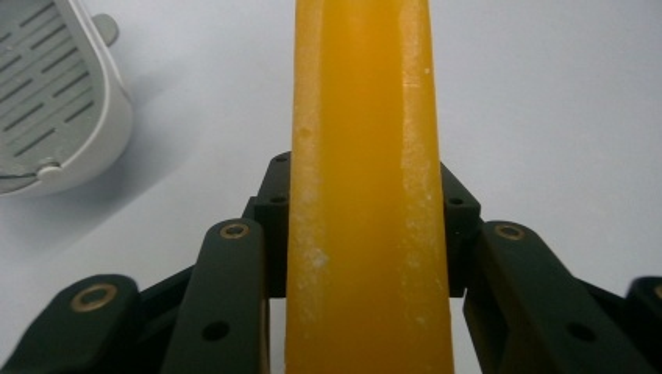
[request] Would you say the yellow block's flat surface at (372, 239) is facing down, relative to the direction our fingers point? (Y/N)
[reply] N
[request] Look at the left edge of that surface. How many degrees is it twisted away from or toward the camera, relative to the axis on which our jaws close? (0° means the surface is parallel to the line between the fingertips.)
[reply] 1° away
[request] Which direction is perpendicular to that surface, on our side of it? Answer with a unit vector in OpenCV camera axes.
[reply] (-0.01, -0.22, -0.97)
